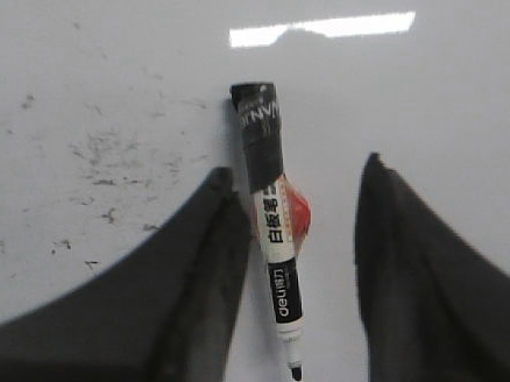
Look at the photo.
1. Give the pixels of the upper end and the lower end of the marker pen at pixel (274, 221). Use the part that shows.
(252, 82) and (299, 380)
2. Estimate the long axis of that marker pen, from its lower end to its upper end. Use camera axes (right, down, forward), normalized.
[-0.16, -0.96, -0.22]
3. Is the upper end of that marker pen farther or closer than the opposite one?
Closer.
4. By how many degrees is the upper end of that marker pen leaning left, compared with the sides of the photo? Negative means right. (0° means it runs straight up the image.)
9
